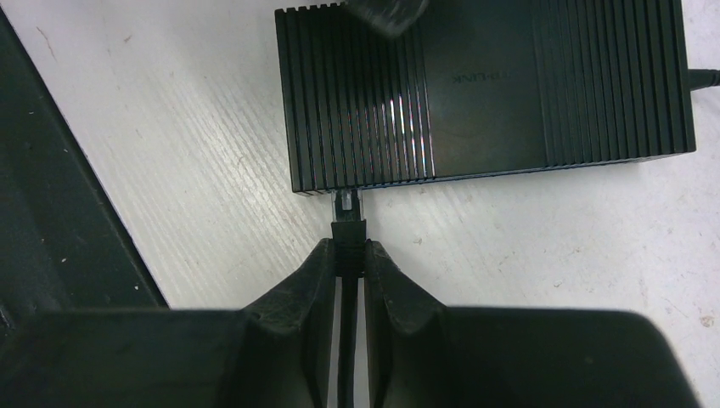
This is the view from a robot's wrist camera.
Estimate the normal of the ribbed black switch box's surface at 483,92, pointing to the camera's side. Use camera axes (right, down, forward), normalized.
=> [-0.06, 0.03, -1.00]
